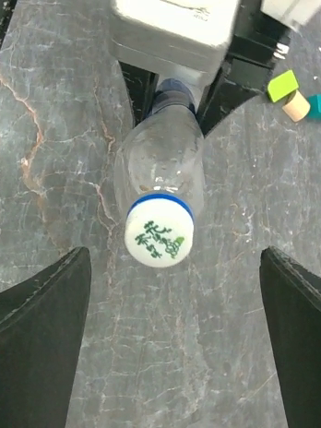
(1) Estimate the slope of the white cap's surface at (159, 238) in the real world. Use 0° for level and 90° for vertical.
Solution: 44°.
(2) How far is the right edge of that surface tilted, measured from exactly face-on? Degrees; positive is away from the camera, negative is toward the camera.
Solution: -5
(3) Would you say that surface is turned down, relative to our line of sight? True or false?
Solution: True.
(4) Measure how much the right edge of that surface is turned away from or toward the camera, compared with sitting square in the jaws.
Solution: Toward by 1°.
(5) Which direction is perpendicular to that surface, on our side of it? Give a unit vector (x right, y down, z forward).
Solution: x=-0.07, y=0.39, z=-0.92
